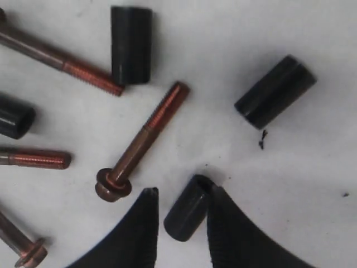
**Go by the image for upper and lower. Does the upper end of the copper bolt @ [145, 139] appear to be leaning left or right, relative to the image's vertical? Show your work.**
Ends: upper [184, 84]; lower [102, 198]
Result: Right

